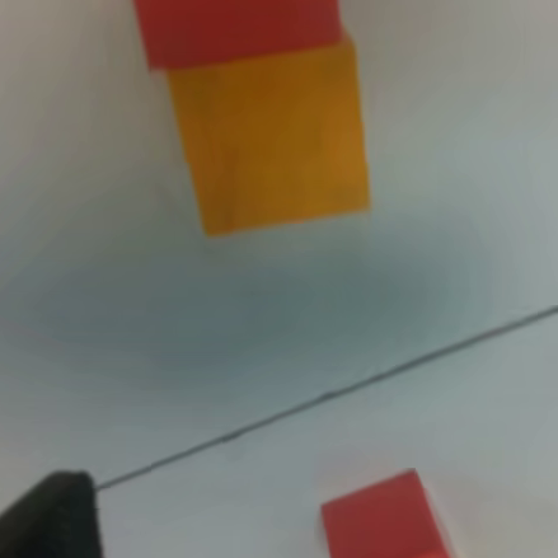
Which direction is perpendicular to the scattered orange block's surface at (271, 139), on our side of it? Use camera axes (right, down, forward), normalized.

x=0.05, y=0.57, z=-0.82

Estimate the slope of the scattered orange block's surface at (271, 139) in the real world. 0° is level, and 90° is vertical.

3 deg

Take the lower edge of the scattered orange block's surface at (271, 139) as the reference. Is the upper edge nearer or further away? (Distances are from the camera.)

nearer

